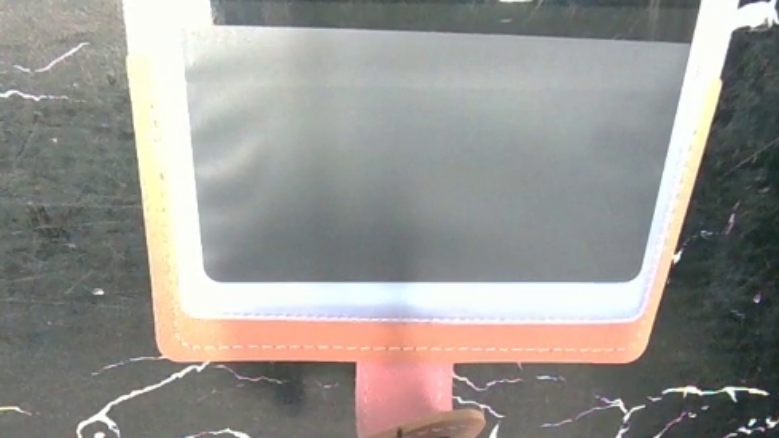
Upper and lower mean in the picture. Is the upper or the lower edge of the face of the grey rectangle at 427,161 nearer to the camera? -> upper
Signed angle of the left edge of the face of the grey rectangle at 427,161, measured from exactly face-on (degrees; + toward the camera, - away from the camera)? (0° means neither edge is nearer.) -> 7
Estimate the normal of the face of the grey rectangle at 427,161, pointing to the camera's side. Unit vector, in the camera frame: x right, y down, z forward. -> x=0.06, y=0.35, z=-0.94
